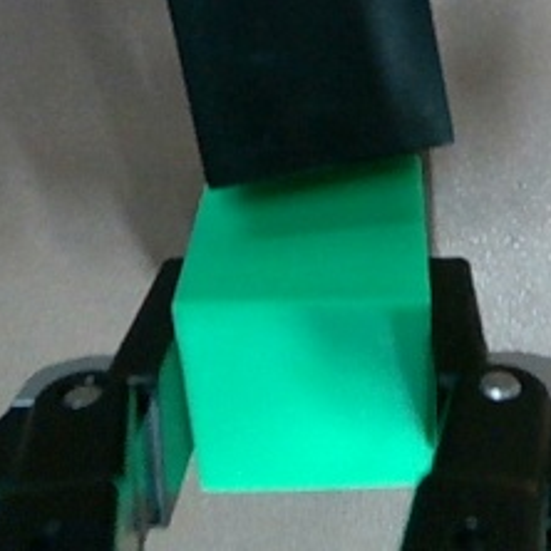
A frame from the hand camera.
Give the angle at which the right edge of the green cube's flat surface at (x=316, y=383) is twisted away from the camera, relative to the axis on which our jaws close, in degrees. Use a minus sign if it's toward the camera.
-3

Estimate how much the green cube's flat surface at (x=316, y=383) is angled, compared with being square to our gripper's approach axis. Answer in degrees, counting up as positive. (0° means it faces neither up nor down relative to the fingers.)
-7

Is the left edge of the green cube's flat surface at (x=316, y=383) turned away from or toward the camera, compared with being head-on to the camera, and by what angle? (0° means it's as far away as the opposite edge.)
6° away from the camera

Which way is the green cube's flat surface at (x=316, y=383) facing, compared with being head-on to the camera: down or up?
down

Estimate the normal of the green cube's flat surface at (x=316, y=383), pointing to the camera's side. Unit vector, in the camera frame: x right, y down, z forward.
[-0.13, 0.53, -0.84]

